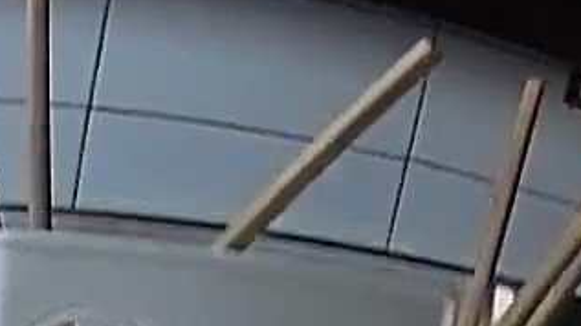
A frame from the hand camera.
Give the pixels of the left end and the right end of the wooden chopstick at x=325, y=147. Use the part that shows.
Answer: x=219, y=253 and x=435, y=46
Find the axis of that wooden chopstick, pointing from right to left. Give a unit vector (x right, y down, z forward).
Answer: [-0.67, 0.73, 0.16]
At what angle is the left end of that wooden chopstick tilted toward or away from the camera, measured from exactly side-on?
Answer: 7° away
